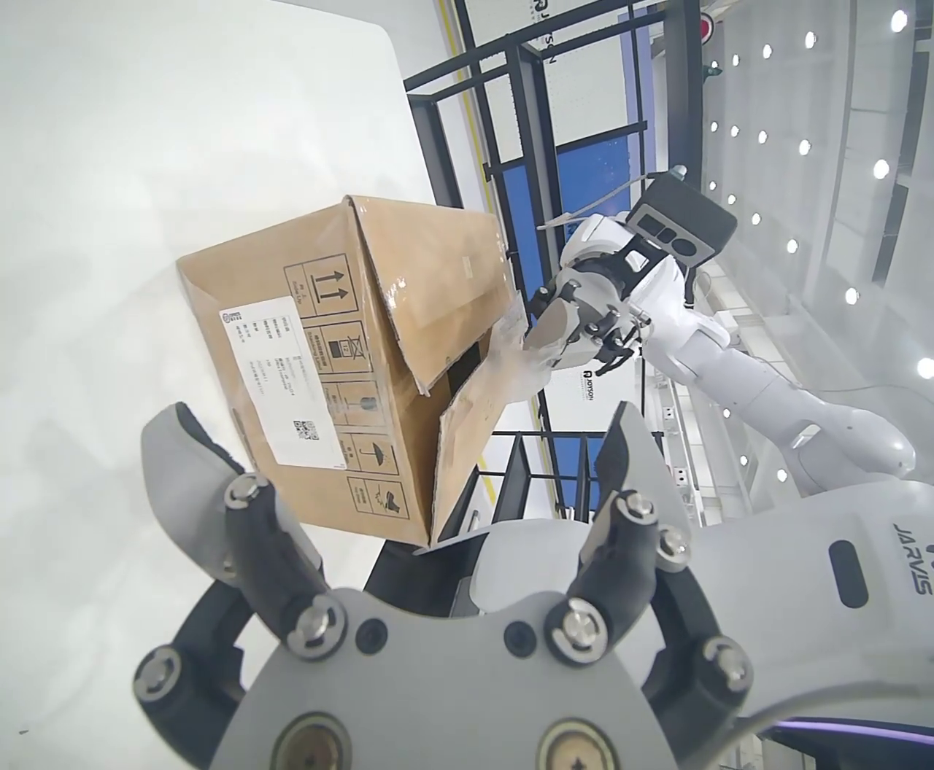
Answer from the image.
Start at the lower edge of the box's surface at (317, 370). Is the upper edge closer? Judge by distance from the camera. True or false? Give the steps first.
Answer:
Normal (right, down, forward): x=-0.31, y=0.36, z=-0.88
Result: True
